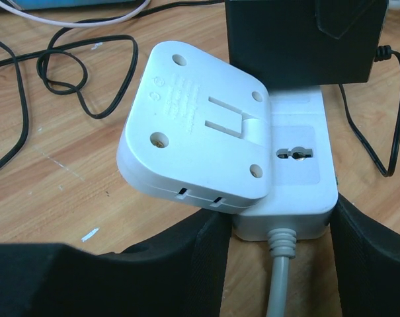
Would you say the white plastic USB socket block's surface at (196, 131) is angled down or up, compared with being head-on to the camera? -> Up
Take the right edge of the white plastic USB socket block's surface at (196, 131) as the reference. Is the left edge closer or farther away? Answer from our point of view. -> Closer
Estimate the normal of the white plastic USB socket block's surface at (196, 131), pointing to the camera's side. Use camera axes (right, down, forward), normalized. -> [0.38, -0.48, -0.79]
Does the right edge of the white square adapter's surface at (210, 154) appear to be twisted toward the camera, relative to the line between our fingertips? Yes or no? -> No
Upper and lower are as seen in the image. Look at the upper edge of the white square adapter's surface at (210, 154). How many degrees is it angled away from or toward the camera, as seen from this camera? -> 32 degrees away from the camera
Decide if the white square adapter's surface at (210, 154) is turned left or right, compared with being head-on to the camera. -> Right
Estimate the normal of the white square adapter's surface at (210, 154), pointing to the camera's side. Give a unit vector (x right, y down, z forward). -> [0.39, -0.48, -0.79]
